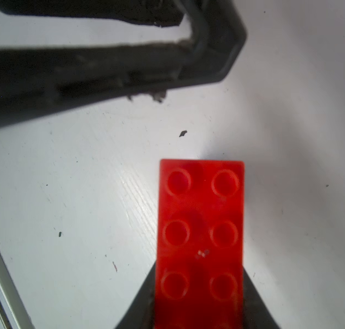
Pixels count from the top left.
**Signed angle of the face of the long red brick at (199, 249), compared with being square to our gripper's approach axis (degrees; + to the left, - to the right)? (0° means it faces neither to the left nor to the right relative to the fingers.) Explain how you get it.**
Normal (right, down, forward): [-0.12, -0.05, -0.99]
Fingers: [0.12, -0.45, 0.89]
Result: 0

